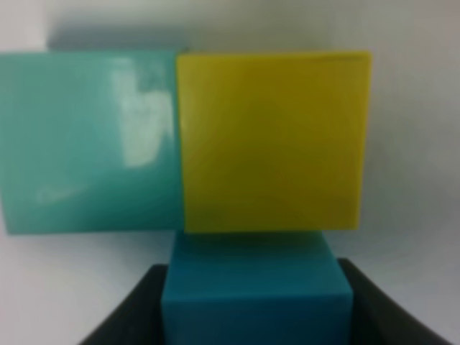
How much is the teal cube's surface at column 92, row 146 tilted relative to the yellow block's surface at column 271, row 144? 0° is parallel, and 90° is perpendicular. 2°.
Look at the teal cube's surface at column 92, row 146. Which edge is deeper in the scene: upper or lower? Lower.
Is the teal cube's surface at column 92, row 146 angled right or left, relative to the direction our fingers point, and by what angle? Right by 1°.
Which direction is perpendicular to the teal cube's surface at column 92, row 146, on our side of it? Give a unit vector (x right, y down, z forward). x=0.05, y=0.28, z=-0.96
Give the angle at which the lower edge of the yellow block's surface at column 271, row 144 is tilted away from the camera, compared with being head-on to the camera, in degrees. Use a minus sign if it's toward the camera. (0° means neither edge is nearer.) 13
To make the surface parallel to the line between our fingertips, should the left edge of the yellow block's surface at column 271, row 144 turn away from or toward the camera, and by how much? Turn it toward the camera by 1°.
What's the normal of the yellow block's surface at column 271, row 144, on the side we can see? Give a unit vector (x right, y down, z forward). x=0.02, y=0.28, z=-0.96
